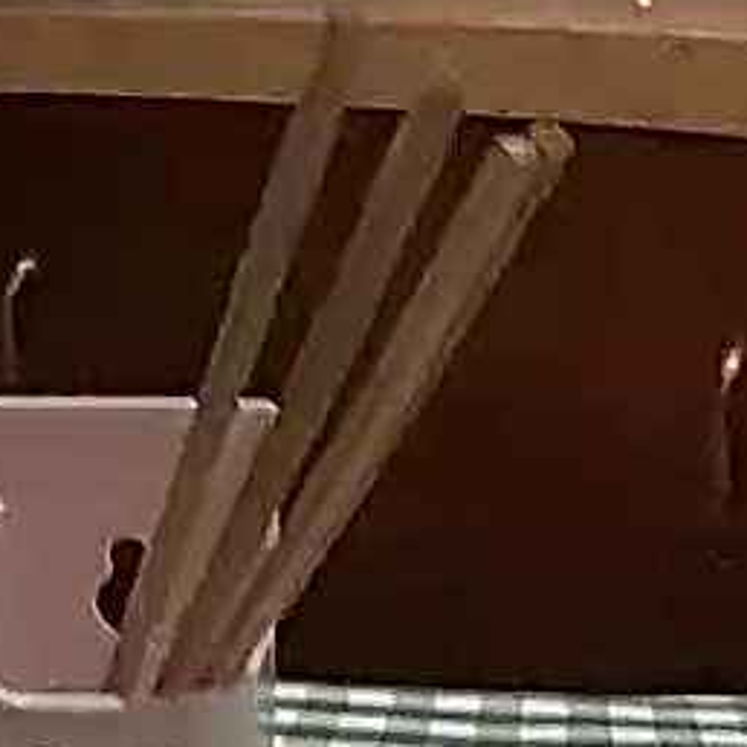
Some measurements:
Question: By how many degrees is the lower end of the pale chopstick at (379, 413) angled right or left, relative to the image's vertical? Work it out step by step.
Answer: Ends: lower (207, 703); upper (544, 121)
Result: left by 30 degrees

